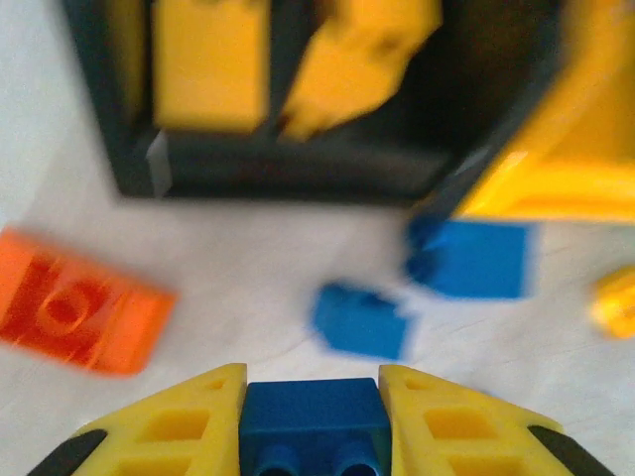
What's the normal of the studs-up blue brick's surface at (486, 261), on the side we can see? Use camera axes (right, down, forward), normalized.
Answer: x=0.23, y=0.07, z=-0.97
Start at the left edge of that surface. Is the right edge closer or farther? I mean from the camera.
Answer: farther
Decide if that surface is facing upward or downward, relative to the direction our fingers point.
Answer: up
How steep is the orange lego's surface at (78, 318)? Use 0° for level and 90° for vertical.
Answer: 1°
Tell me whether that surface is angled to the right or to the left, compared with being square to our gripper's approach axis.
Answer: right
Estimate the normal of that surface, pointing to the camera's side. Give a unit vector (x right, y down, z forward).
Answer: x=0.27, y=0.07, z=-0.96
